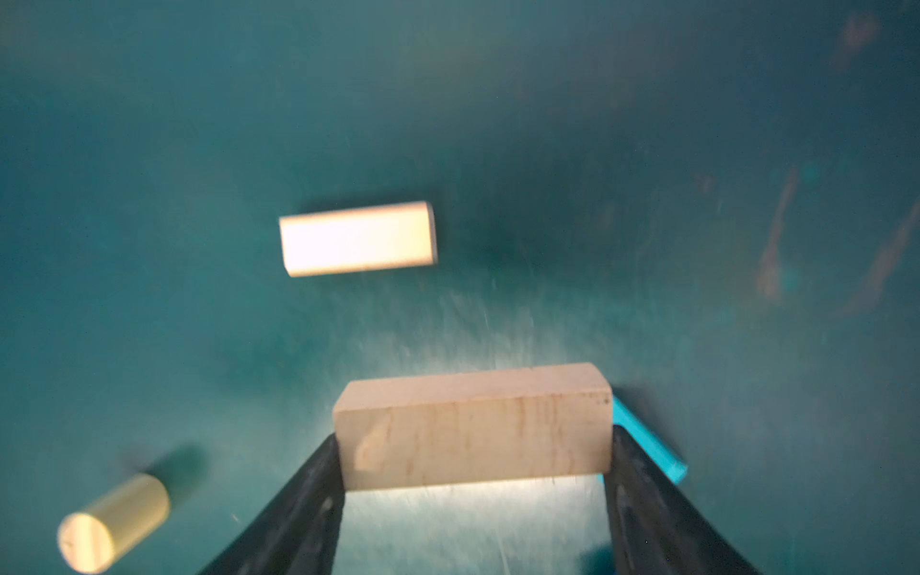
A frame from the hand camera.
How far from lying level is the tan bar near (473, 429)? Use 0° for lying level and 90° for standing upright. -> 8°
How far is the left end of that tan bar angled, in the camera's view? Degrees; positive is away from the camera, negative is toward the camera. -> -3
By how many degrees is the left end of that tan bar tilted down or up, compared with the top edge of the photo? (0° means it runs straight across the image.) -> Down by 3°
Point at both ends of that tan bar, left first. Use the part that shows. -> (331, 436) and (617, 421)
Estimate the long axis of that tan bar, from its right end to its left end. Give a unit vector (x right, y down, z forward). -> x=-1.00, y=0.04, z=-0.02
